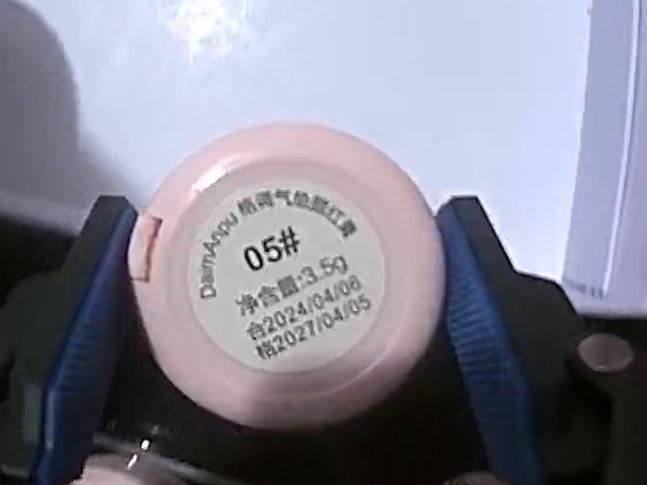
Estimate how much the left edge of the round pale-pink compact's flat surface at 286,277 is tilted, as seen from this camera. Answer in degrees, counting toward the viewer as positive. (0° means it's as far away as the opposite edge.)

0

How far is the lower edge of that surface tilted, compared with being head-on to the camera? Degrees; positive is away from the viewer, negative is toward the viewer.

4

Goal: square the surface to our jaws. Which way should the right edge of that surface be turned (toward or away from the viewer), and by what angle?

0 degrees.

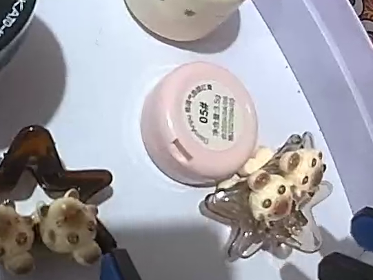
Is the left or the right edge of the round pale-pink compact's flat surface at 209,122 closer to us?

Left.

